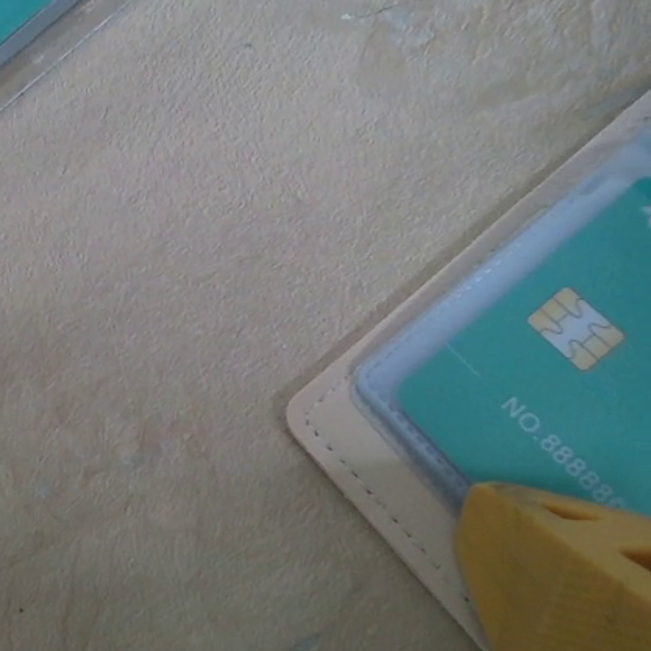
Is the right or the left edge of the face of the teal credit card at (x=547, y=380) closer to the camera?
The left edge

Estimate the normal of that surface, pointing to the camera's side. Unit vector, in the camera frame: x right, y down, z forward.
x=0.08, y=-0.19, z=-0.98

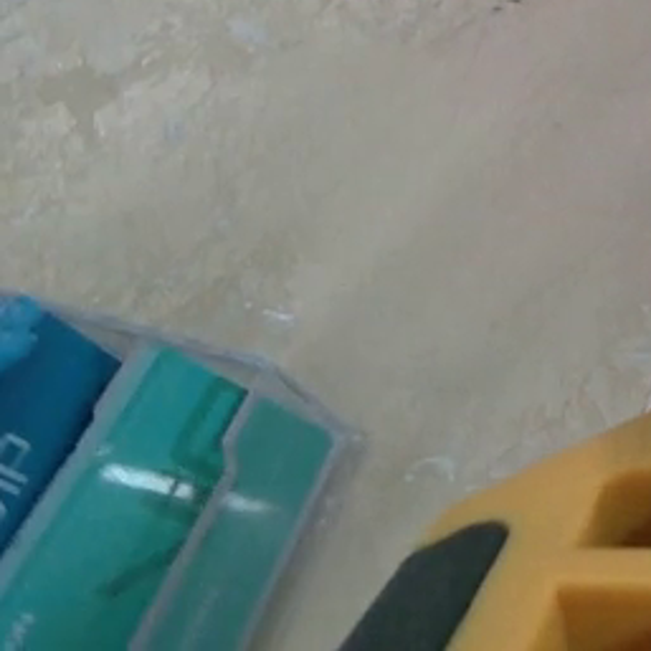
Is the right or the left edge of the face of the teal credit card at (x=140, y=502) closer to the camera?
The left edge

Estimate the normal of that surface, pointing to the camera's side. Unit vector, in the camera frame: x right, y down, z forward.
x=0.51, y=-0.15, z=-0.85

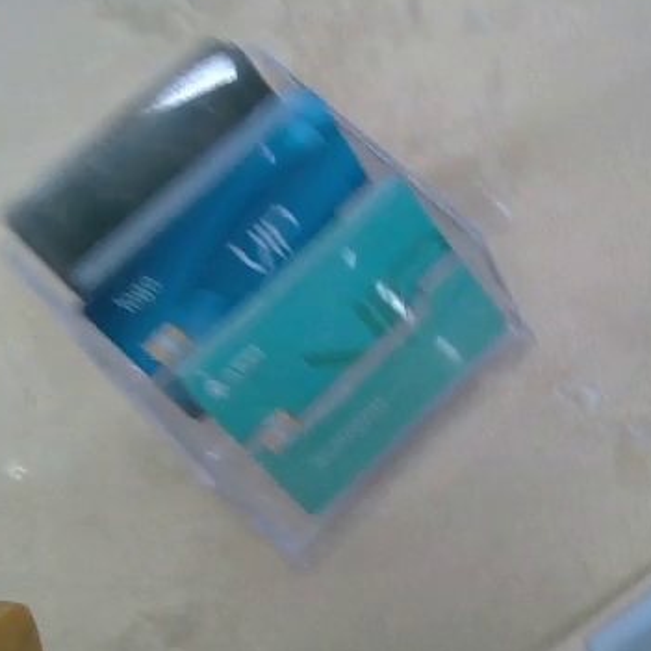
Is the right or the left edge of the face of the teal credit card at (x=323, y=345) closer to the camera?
The left edge

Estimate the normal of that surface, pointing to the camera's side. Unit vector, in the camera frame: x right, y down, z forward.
x=0.29, y=0.11, z=-0.95

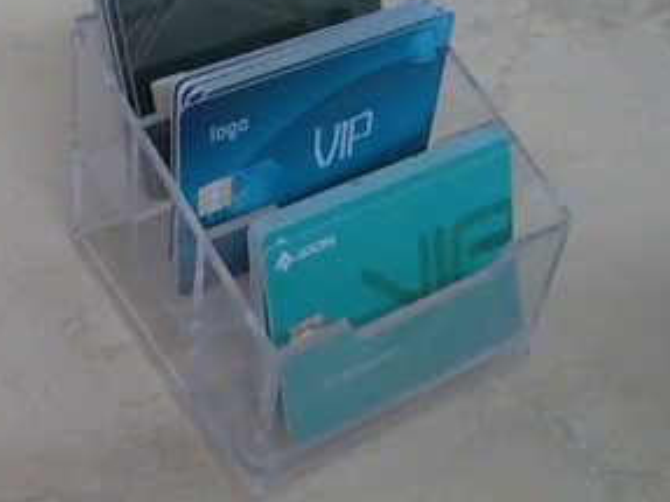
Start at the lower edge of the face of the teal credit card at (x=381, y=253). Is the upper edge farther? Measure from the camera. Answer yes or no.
No

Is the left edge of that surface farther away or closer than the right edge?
Closer

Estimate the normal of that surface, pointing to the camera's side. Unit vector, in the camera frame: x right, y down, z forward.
x=0.68, y=0.18, z=-0.71

